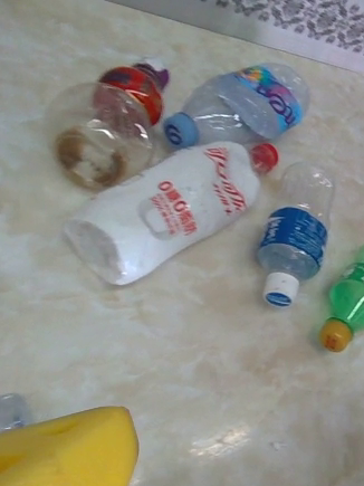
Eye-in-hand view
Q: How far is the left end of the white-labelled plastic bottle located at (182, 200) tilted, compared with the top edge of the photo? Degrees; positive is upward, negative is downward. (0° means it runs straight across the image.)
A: -31
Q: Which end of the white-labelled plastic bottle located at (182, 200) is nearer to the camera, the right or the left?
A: the left end
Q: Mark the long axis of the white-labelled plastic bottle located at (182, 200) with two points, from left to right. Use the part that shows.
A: (82, 259) and (273, 146)
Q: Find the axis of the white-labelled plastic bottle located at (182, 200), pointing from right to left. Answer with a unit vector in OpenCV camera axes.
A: x=-0.63, y=0.47, z=-0.62
